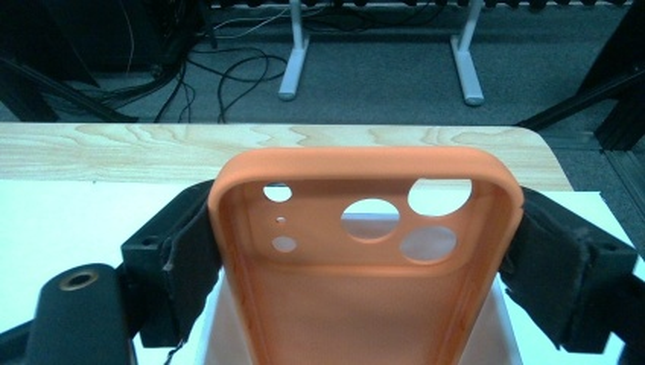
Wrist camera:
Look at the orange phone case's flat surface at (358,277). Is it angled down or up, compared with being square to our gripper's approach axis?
down

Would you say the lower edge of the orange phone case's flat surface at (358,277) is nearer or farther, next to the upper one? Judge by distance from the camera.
farther

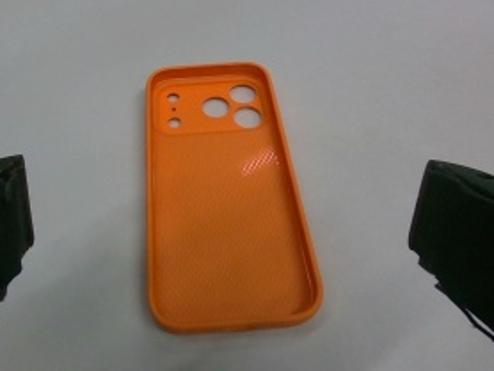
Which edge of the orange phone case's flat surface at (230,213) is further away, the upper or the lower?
upper

